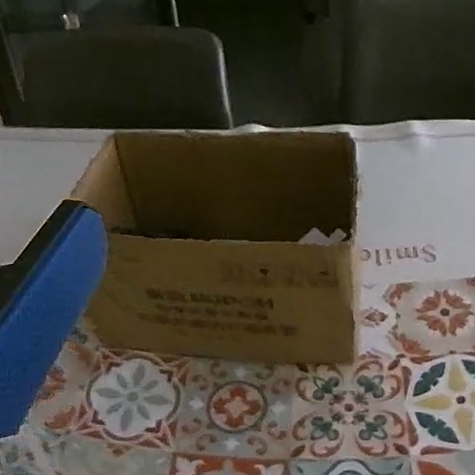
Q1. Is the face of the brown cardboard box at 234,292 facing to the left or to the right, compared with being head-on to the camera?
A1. to the left

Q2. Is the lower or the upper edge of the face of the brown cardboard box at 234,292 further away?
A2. the lower edge

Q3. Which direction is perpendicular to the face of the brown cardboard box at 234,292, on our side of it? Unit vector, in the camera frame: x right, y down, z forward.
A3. [-0.17, 0.70, -0.69]

